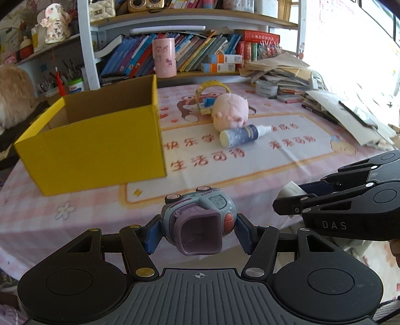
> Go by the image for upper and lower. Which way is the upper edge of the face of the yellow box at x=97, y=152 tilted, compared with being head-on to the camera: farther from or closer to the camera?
closer to the camera
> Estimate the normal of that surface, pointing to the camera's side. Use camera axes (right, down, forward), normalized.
x=0.23, y=0.62, z=-0.75
